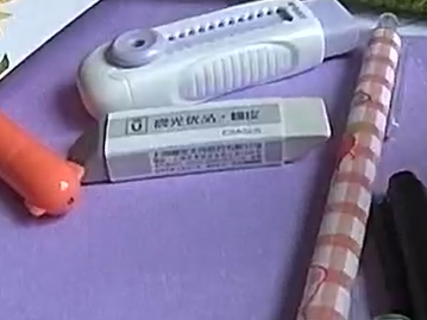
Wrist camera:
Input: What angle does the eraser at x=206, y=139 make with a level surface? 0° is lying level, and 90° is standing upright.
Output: 1 degree
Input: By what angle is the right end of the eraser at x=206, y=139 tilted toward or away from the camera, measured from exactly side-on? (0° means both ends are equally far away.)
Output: 0 degrees
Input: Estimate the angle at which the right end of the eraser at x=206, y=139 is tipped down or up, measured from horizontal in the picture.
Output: 6 degrees up
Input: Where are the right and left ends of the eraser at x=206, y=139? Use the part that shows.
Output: x=330, y=128 and x=83, y=155
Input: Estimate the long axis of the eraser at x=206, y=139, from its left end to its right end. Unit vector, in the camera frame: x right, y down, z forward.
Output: (0.99, -0.10, 0.00)
